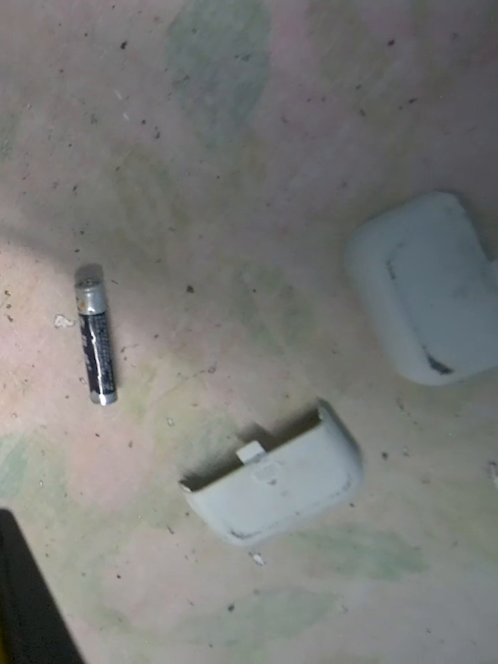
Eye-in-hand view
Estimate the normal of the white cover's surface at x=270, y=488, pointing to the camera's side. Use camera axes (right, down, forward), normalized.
(0.38, 0.32, -0.87)
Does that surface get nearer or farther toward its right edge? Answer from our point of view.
Farther.
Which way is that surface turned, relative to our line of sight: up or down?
Down.
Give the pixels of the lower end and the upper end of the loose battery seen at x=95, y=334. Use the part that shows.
x=104, y=405 and x=86, y=265
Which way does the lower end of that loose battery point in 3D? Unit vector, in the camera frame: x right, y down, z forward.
(0.04, 0.95, 0.31)
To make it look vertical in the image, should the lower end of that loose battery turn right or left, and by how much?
Turn it 7 degrees left.
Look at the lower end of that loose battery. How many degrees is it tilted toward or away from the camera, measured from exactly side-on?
18 degrees away.
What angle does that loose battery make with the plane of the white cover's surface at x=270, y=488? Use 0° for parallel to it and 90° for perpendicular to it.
2 degrees.
